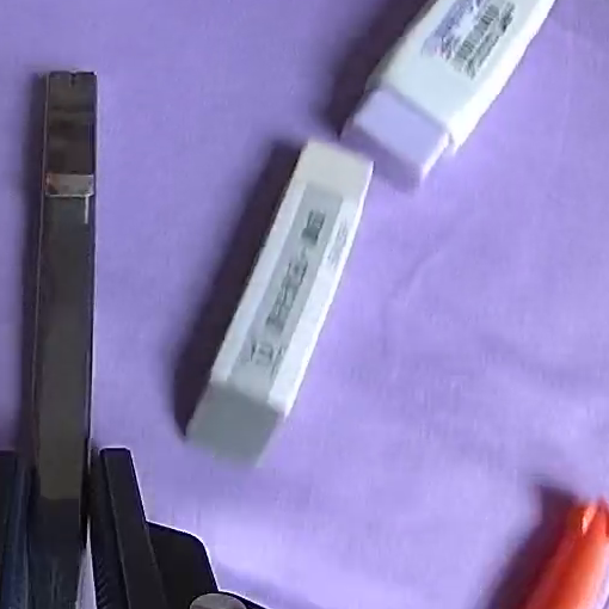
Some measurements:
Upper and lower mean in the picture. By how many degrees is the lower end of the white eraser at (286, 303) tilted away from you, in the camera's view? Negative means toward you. -21
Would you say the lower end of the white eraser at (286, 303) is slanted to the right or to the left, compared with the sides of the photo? left
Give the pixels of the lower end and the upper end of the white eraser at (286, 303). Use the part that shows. (224, 456) and (340, 147)
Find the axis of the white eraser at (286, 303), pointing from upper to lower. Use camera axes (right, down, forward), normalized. [-0.32, 0.88, -0.35]
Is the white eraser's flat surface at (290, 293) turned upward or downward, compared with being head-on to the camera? up
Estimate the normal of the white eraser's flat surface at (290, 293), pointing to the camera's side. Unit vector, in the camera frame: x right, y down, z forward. [0.22, -0.31, -0.92]
